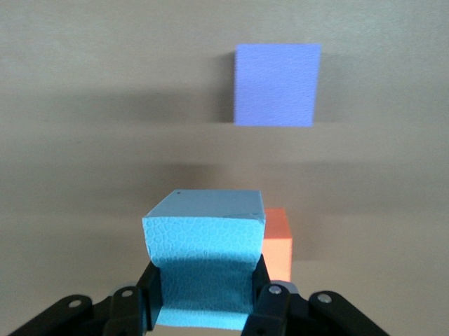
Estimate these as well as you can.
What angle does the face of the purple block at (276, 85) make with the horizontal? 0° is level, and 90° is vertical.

1 degree

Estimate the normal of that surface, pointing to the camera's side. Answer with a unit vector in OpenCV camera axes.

[-0.05, 0.34, -0.94]

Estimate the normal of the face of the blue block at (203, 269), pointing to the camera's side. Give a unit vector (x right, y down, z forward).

[-0.09, 0.20, -0.98]

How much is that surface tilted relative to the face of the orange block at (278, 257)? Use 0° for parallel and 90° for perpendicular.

7 degrees

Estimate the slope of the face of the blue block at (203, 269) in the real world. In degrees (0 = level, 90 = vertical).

9 degrees

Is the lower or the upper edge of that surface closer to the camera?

the upper edge

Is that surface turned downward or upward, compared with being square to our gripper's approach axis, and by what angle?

downward by 5 degrees

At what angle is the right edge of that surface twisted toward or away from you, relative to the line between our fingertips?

toward me by 5 degrees

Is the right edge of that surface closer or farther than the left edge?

closer

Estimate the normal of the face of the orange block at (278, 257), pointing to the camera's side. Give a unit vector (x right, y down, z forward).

[-0.06, 0.32, -0.95]

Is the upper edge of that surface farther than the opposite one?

no

